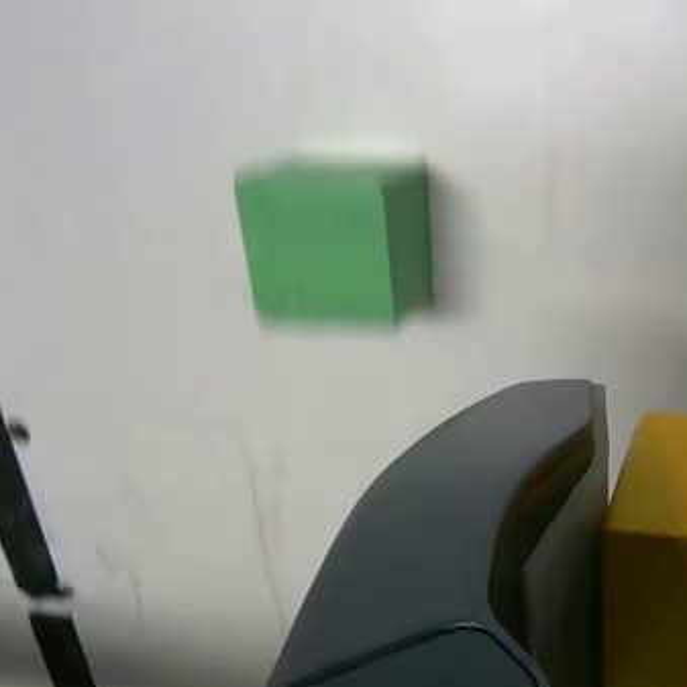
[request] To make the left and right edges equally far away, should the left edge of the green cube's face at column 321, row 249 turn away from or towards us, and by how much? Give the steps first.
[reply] Normal (right, down, forward): (-0.32, 0.29, -0.90)
Result: turn it 20 degrees towards us
